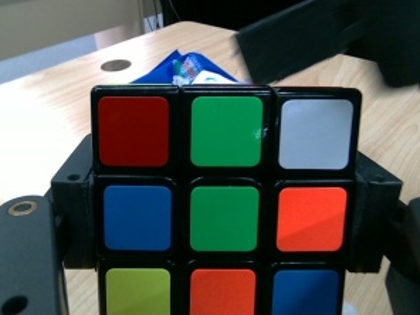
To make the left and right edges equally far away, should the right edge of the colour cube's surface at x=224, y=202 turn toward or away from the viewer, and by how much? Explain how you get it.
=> Normal (right, down, forward): (0.06, 0.17, -0.98)
Result: Turn it 6° toward the viewer
